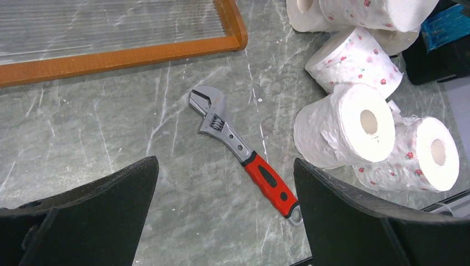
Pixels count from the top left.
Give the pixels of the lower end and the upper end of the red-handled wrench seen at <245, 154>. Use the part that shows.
<302, 223> and <192, 90>
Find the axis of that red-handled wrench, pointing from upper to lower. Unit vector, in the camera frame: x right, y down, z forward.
(0.63, 0.77, 0.11)
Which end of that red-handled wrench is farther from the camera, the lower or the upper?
Lower.
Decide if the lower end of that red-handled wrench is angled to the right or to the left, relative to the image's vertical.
Right.
